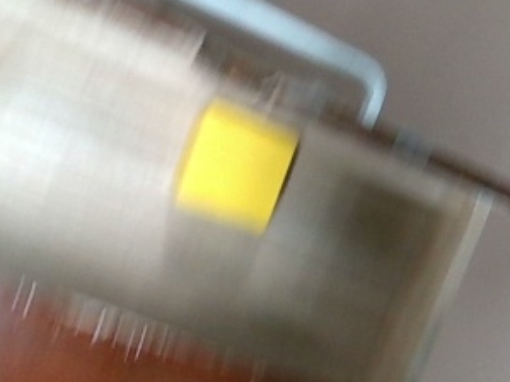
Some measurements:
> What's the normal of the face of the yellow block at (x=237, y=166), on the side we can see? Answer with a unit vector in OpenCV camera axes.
[0.14, 0.09, -0.99]
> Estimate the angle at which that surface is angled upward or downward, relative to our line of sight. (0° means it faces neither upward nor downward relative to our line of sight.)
3 degrees downward
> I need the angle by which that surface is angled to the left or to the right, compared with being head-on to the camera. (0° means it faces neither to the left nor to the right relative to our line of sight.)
7 degrees to the right
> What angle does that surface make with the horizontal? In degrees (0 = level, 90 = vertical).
4 degrees
